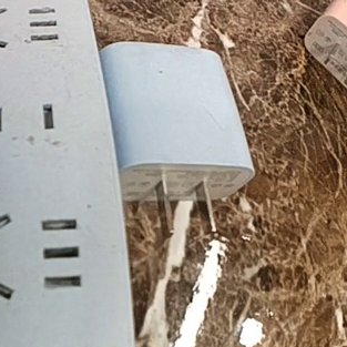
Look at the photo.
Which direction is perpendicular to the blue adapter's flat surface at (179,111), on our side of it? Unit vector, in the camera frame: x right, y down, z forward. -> (0.32, -0.41, -0.85)
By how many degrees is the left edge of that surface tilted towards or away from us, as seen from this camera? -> towards us by 23 deg
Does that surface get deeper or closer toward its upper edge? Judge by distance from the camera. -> deeper
